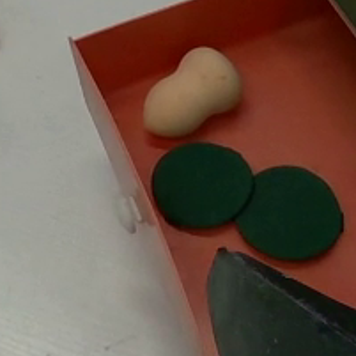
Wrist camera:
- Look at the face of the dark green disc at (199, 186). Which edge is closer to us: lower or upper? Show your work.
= Normal (right, down, forward): (-0.05, -0.41, -0.91)
Result: The lower edge
